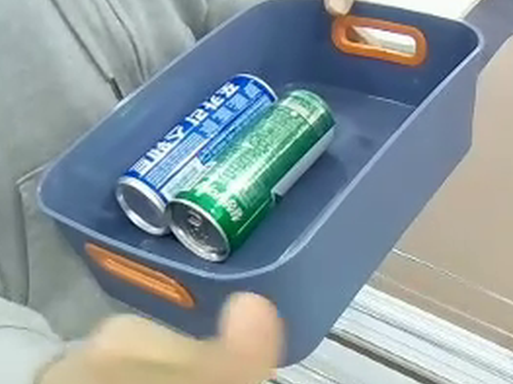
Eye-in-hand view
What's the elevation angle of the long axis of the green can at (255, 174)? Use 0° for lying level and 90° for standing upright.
0 degrees
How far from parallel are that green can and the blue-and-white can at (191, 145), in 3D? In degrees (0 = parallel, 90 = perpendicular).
1 degree
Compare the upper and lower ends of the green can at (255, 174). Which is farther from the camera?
The upper end
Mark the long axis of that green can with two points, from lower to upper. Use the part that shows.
(187, 247) and (326, 103)
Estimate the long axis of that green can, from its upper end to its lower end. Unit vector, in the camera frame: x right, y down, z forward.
x=-0.59, y=0.65, z=-0.48
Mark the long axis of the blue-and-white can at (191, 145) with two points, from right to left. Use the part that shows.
(262, 79) and (123, 213)
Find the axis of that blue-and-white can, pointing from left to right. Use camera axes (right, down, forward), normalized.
x=0.59, y=-0.64, z=0.49
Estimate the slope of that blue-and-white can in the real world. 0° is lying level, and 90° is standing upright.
0 degrees
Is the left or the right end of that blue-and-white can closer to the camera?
The left end
